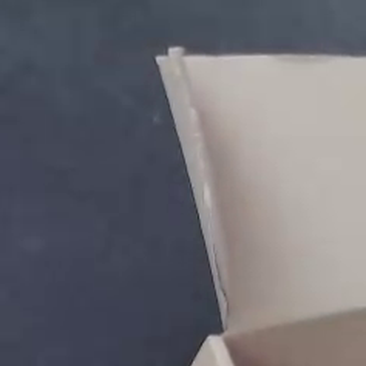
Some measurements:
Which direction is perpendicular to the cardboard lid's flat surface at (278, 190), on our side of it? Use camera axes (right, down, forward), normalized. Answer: (0.36, -0.36, -0.86)
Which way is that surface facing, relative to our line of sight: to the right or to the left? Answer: to the right
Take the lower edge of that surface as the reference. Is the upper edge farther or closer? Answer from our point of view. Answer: farther
